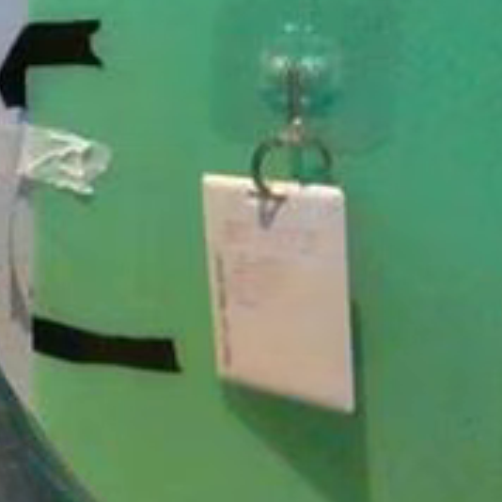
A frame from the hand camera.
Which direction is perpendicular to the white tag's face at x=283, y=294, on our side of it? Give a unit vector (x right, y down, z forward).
x=-0.46, y=0.36, z=-0.82
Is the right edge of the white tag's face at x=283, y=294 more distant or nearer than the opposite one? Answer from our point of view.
nearer
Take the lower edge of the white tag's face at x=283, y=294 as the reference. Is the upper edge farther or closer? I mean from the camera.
closer
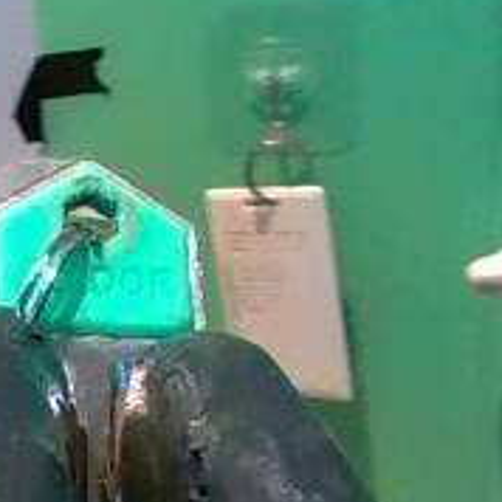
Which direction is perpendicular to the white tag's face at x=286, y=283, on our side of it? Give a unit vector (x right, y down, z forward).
x=-0.42, y=0.30, z=-0.86
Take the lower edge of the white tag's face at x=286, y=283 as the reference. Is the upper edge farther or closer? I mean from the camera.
closer
